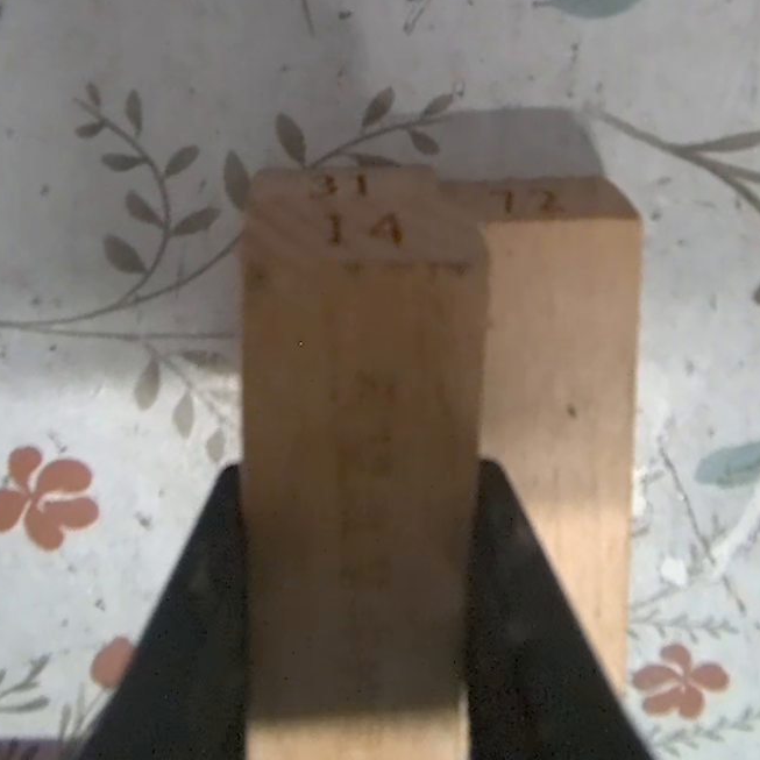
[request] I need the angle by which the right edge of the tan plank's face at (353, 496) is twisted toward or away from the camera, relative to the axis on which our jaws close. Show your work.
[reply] Normal (right, down, forward): [0.07, 0.54, -0.84]
Line between the fingertips: [1.00, -0.01, 0.04]
Result: 2 degrees away.
